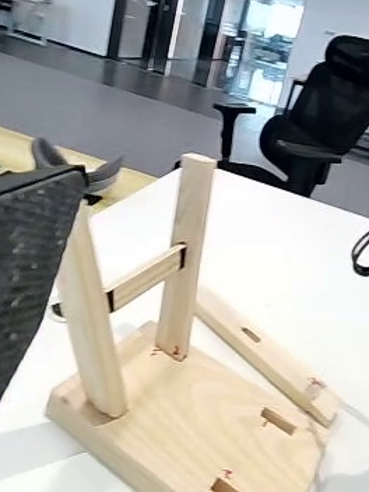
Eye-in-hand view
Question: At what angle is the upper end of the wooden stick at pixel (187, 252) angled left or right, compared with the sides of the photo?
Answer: Right by 8°.

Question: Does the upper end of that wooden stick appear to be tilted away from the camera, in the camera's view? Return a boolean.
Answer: False

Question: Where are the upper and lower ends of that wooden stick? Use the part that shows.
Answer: (201, 155) and (172, 359)

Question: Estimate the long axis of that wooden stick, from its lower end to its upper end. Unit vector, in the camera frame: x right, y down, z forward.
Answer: (0.11, -0.90, -0.42)

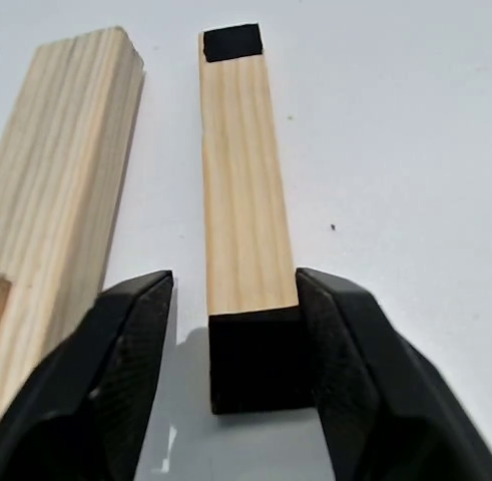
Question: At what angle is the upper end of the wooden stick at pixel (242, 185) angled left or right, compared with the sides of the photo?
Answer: Left by 4°.

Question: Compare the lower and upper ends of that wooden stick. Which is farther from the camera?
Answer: Upper.

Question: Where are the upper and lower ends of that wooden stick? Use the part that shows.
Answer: (230, 27) and (252, 312)

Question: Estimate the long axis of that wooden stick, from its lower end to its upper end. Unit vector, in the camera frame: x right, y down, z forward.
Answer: (-0.07, -0.93, 0.36)

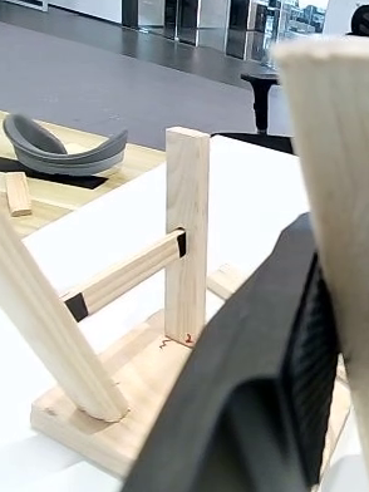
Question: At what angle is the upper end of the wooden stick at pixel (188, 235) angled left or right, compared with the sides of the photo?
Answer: Right by 1°.

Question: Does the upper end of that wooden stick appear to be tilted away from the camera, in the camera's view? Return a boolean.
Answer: False

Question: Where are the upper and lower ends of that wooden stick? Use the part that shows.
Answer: (189, 129) and (186, 346)

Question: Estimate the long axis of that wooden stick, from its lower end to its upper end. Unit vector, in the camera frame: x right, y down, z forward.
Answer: (-0.02, -0.79, -0.61)

